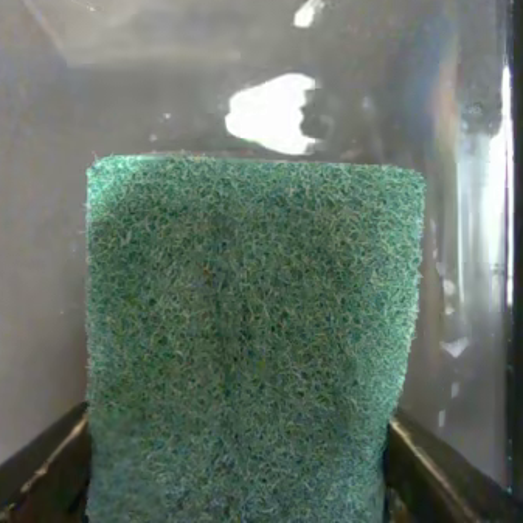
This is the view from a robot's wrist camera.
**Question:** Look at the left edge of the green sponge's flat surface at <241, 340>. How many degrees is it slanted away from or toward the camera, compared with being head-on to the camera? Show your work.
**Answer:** Normal (right, down, forward): x=0.04, y=0.09, z=-0.99
Result: 0°

